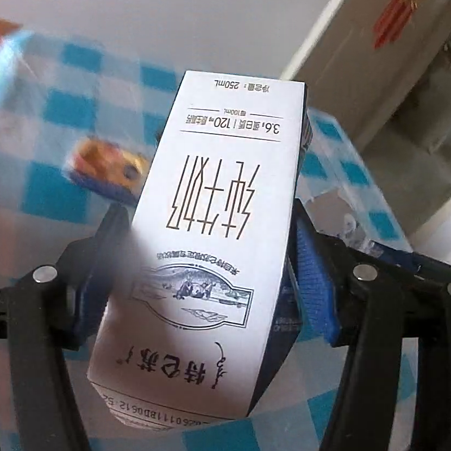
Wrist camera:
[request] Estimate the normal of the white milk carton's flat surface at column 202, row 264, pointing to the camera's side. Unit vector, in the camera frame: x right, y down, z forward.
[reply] x=-0.07, y=-0.29, z=-0.96
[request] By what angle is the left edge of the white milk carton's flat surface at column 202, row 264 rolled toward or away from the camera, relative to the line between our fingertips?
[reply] Away by 8 degrees
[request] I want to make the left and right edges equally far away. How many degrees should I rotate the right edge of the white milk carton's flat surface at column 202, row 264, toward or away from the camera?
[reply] Turn it away from the camera by 7 degrees
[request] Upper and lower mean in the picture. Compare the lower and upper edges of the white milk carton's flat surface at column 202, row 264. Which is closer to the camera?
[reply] Lower
